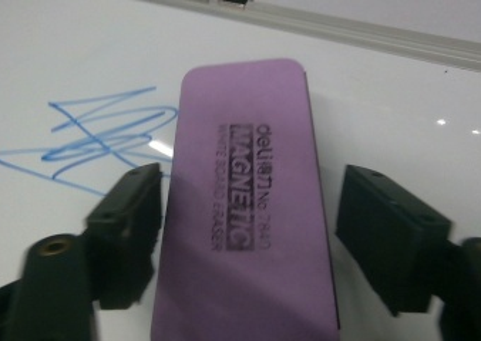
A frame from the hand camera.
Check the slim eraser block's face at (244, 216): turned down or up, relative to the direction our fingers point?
up

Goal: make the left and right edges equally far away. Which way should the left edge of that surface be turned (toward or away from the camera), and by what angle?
turn it 4° toward the camera

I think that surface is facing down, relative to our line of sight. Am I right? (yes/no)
no

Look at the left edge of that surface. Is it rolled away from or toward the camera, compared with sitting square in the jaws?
away

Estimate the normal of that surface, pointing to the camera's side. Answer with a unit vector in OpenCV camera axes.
(-0.08, -0.40, -0.91)

